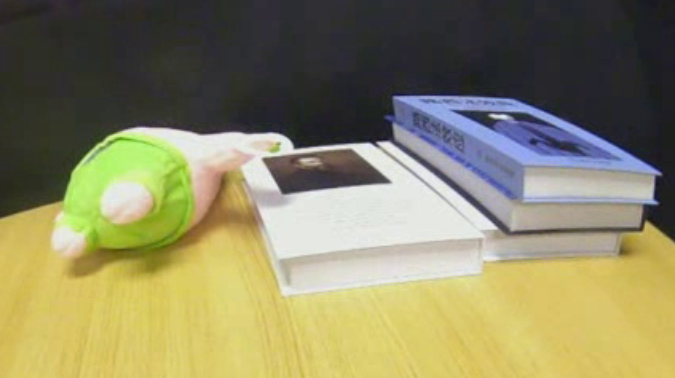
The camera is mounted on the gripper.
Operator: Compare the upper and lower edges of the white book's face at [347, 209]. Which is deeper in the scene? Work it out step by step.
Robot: Normal (right, down, forward): x=-0.07, y=-0.92, z=-0.38
Result: The upper edge.
